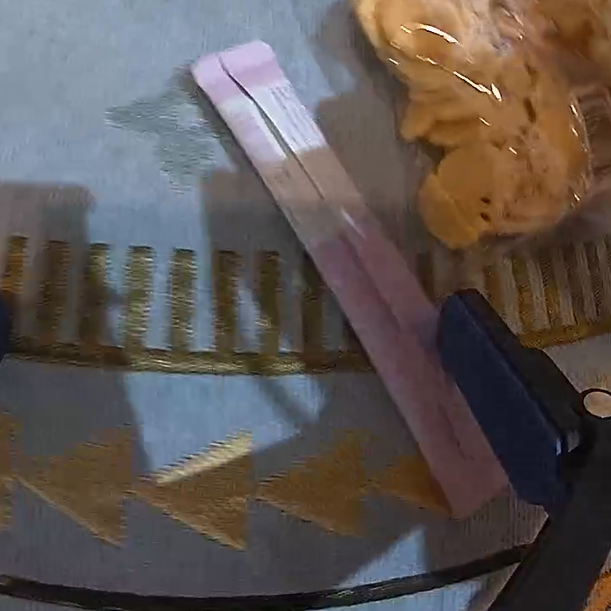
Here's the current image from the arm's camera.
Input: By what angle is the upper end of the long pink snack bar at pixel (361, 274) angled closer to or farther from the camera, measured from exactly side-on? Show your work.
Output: Ends: upper (224, 43); lower (486, 506)
Axis, lower to upper (right, down, forward): x=-0.47, y=-0.88, z=0.06
Result: Farther by 4°
